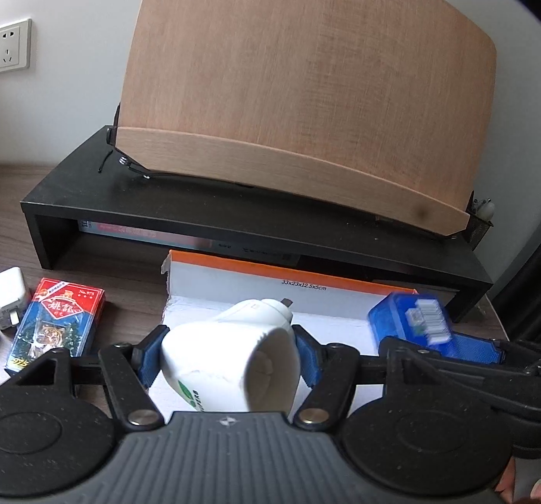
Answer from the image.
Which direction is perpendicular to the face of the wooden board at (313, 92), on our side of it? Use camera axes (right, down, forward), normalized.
(0.13, 0.44, -0.89)
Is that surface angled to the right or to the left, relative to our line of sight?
Right.
